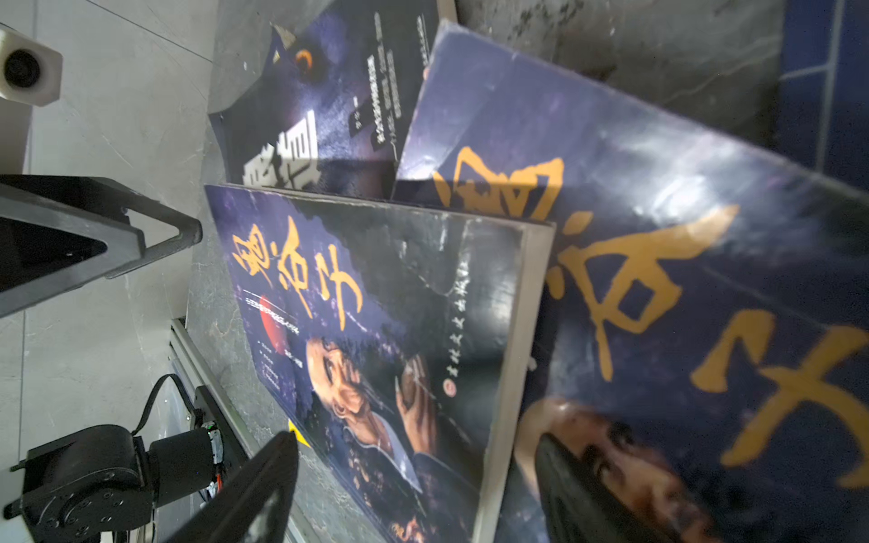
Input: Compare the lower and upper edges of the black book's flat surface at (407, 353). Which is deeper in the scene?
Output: lower
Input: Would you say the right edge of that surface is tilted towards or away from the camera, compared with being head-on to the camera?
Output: towards
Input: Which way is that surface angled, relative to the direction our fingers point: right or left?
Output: left
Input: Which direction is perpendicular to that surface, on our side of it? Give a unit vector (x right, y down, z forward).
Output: [-0.63, 0.19, -0.75]
